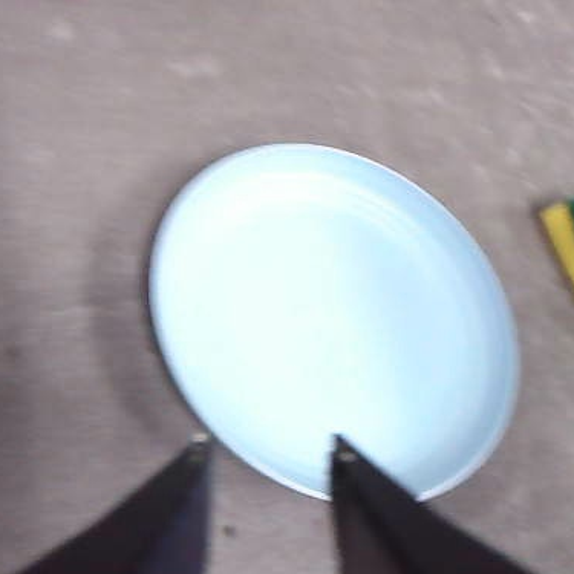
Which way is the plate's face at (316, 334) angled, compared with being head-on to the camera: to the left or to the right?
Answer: Right
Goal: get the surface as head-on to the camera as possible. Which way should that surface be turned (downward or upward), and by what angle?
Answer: Turn it 26° down
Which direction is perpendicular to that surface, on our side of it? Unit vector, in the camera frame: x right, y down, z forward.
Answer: [0.36, -0.46, -0.81]
